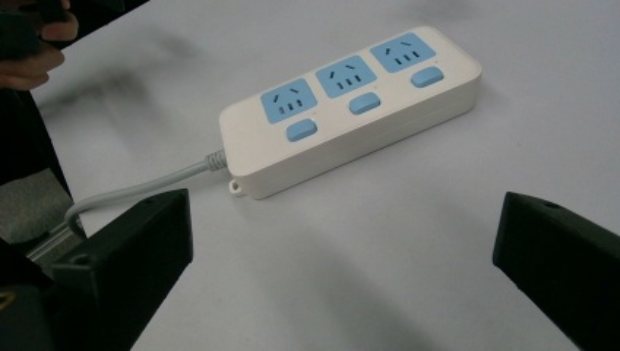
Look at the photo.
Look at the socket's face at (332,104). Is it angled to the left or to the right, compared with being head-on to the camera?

to the left

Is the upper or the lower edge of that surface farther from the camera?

the upper edge

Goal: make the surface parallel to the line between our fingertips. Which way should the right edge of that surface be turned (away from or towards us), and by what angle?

turn it 15 degrees away from us

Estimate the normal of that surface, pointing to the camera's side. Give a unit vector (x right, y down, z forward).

(-0.24, -0.56, -0.79)

